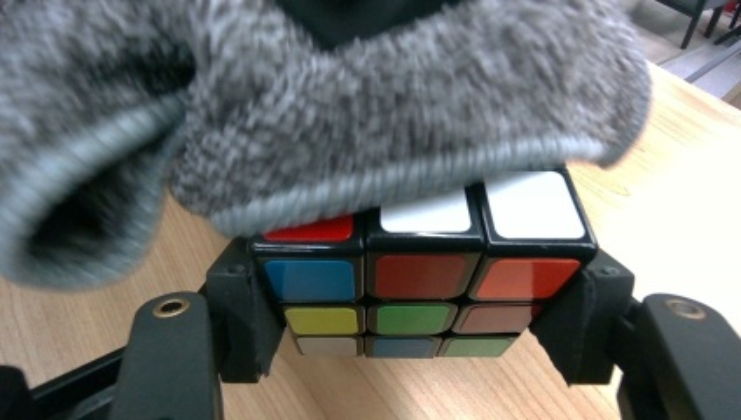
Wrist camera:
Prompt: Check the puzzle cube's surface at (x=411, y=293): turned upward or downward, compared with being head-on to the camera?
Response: Down.

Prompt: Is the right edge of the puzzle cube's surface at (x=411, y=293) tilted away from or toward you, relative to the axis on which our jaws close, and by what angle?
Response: 1 deg away.

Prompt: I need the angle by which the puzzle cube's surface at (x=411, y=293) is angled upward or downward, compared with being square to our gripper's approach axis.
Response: 30 deg down.

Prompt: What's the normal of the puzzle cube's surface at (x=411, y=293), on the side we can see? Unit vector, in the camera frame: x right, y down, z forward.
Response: [0.02, 0.75, -0.67]

